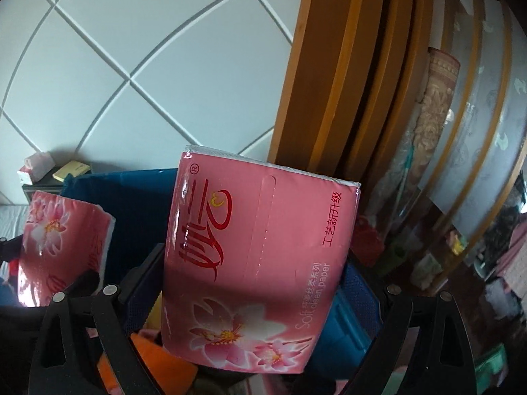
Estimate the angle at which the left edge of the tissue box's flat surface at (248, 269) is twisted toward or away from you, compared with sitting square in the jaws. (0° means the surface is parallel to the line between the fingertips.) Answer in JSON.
{"direction": "toward", "degrees": 1}
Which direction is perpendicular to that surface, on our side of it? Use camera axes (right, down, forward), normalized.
[0.07, 0.02, -1.00]
